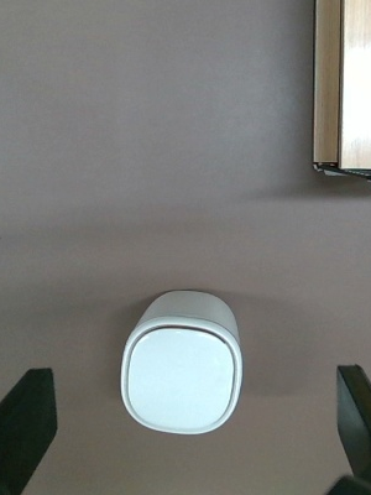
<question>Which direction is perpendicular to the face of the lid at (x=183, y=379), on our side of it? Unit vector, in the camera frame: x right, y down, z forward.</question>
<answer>x=-0.08, y=0.21, z=-0.97</answer>
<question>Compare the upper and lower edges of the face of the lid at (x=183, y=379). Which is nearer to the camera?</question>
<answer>Upper</answer>
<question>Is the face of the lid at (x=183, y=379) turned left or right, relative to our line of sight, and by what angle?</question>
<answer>Left by 5 deg</answer>
